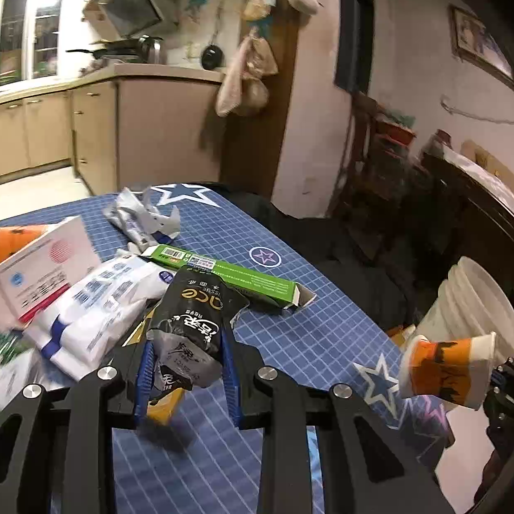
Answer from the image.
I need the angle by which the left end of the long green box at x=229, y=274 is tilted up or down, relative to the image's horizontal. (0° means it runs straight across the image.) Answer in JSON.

{"direction": "up", "degrees": 19}

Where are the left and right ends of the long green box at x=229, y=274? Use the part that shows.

x=145, y=245 and x=313, y=302

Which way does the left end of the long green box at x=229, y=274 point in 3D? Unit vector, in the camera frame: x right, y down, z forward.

(-0.95, -0.31, 0.02)

